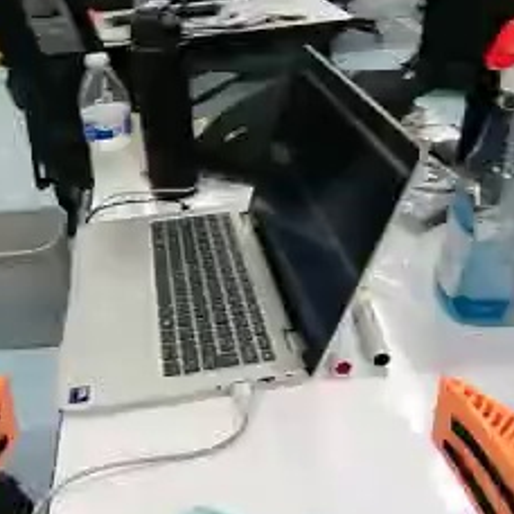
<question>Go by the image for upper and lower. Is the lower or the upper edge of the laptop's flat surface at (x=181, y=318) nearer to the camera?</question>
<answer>lower</answer>
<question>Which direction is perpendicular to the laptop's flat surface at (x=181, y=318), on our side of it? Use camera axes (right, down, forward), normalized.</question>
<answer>(-0.03, -0.82, -0.57)</answer>
